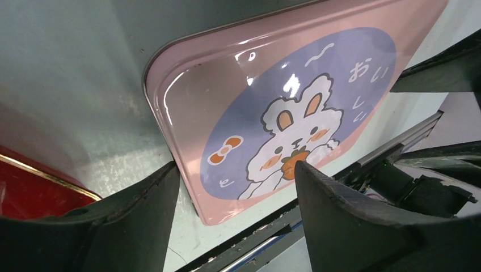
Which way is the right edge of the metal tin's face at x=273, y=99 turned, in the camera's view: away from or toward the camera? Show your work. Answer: Normal (right, down, forward): (0.47, 0.70, -0.55)
Result: Away.
